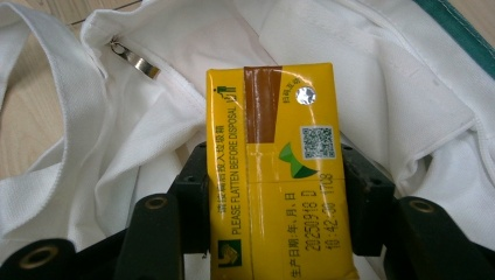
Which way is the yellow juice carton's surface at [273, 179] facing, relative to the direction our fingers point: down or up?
up

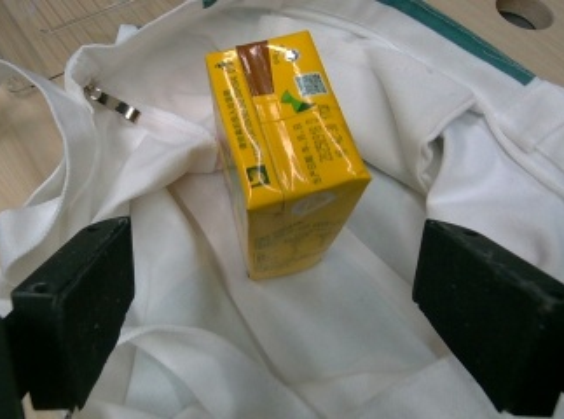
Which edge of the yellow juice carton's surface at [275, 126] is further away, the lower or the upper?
upper

